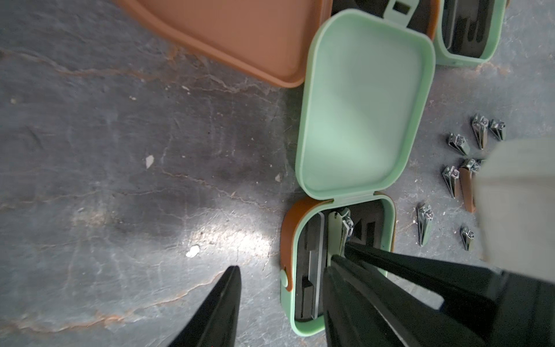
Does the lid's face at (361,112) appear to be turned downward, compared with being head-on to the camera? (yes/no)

Yes

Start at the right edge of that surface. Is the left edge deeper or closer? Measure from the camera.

Closer

